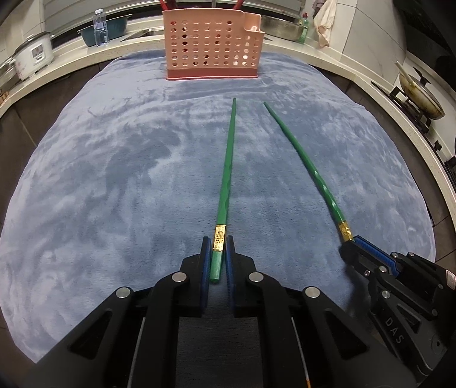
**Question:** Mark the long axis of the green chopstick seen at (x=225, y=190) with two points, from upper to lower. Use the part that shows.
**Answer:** (x=234, y=98) and (x=214, y=282)

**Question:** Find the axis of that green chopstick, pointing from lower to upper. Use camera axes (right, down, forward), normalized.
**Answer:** (0.08, -0.81, 0.58)

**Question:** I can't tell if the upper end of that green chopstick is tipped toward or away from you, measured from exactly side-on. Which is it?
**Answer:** Away.

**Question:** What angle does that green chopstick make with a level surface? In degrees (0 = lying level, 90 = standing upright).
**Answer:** 3 degrees.

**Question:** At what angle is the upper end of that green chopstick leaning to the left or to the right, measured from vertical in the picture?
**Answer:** 6 degrees right.

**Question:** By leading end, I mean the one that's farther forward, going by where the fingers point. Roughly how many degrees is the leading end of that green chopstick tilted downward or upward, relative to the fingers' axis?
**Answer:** 39 degrees up.

